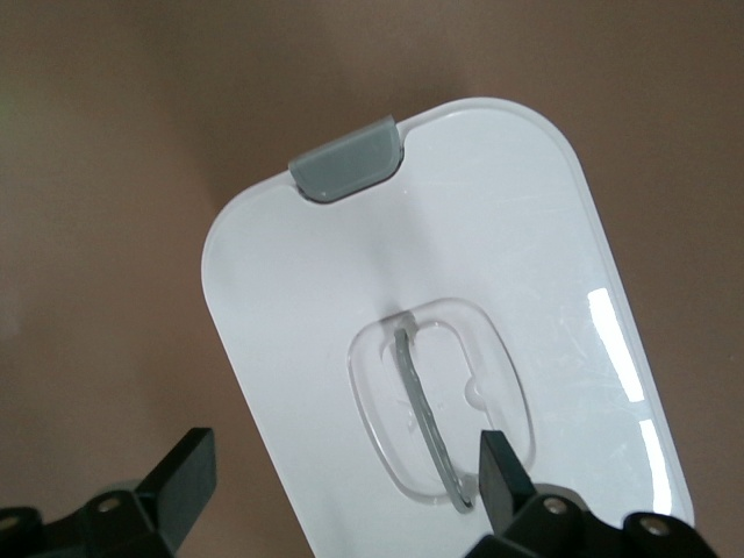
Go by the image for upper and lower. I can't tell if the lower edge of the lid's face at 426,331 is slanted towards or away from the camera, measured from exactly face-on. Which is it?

Away from the camera

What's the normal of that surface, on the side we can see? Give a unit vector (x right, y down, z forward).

(-0.13, 0.16, -0.98)

